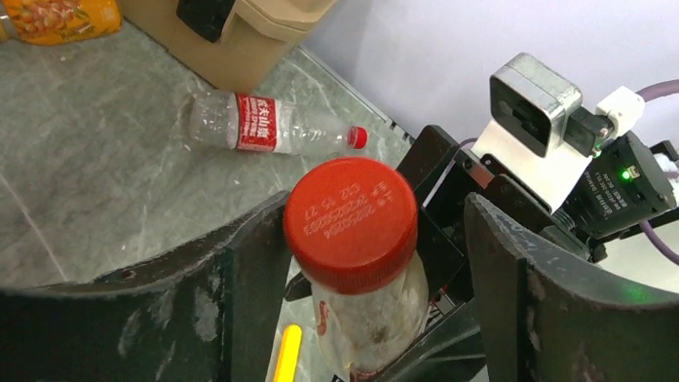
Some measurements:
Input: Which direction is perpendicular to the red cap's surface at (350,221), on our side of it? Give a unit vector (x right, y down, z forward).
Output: [-0.14, -0.44, -0.89]
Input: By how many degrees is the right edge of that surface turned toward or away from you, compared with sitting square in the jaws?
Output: toward by 1°
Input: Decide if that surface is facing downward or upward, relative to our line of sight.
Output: up
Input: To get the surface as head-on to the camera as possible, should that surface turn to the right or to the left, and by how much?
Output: turn it right by 7°
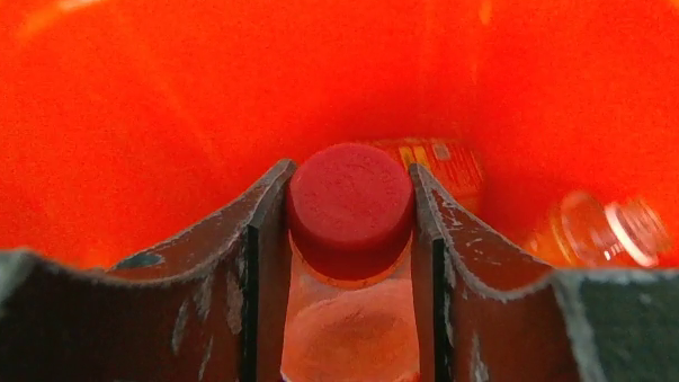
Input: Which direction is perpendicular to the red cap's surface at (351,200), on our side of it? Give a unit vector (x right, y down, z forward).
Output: [-0.01, -0.50, -0.87]
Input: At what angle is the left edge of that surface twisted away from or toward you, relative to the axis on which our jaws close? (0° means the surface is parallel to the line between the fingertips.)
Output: toward by 3°
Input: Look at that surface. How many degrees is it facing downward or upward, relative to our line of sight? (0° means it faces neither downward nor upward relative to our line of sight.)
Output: up by 29°
